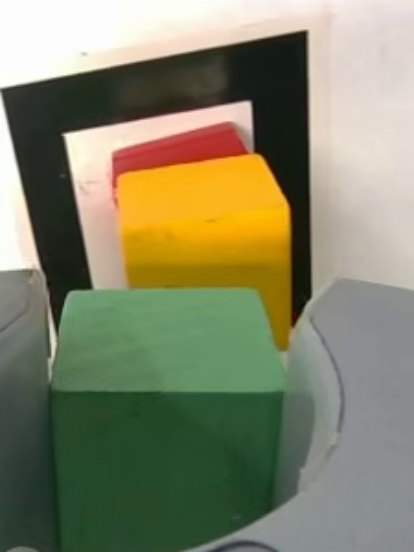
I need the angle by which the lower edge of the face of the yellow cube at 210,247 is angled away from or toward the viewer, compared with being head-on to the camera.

21° away from the viewer

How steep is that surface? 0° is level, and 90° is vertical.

5°

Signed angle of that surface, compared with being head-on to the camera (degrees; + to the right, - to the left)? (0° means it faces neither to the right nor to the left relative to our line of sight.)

4

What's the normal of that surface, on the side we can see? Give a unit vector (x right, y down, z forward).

x=0.07, y=0.40, z=-0.92

